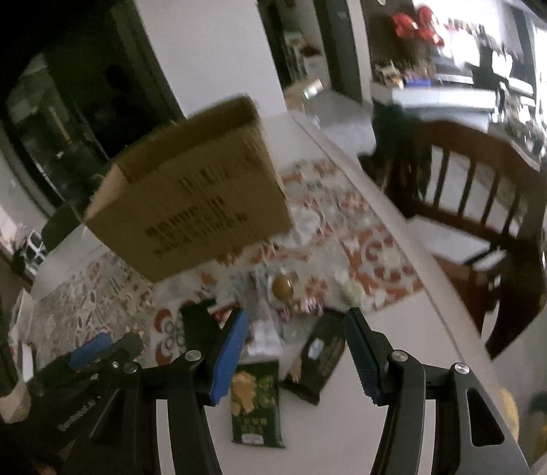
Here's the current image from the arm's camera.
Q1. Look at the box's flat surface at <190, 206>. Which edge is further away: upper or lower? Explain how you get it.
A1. Normal (right, down, forward): [0.21, 0.74, -0.64]
Result: Lower.

